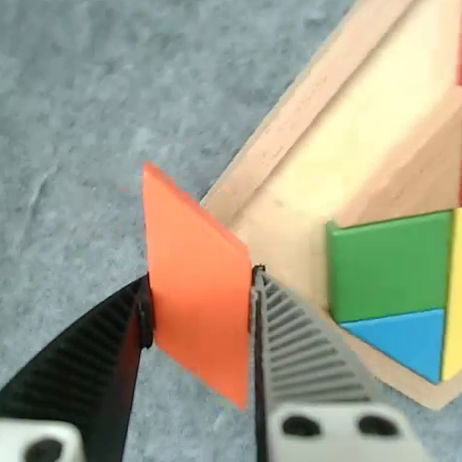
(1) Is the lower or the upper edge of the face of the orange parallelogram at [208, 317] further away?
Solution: Lower
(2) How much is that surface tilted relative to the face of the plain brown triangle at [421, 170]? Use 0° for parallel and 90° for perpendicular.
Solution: 17°
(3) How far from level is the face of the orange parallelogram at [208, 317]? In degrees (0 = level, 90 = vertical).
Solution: 17°
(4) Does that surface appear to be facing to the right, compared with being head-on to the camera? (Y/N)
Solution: N
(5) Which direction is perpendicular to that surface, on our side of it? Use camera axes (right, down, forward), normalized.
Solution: [-0.22, 0.48, -0.85]
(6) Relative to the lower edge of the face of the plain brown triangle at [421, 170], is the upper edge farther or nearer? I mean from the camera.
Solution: Nearer
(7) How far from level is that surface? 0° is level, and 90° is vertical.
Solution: 1°
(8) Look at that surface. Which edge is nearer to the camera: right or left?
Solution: Left
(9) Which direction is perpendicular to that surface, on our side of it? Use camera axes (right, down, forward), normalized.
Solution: [0.07, 0.42, -0.90]
